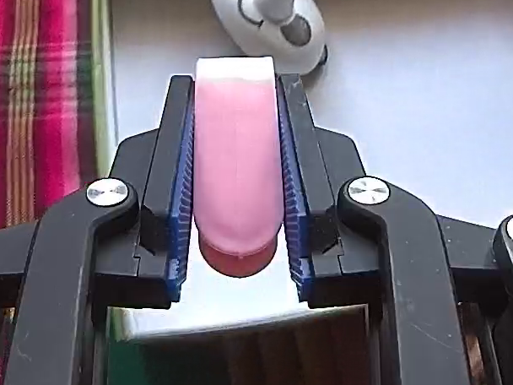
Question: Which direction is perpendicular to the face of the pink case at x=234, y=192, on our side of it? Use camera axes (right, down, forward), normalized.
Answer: x=-0.09, y=-0.10, z=-0.99

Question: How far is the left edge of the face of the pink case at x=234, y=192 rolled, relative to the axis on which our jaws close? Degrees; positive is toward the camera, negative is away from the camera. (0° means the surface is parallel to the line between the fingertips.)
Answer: -9

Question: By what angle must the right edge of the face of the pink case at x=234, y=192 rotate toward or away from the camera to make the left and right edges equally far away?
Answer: turn it 8 deg away from the camera

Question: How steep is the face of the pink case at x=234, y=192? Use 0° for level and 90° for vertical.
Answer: 16 deg

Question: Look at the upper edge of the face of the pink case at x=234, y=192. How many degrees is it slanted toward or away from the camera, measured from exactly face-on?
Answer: 6 deg away

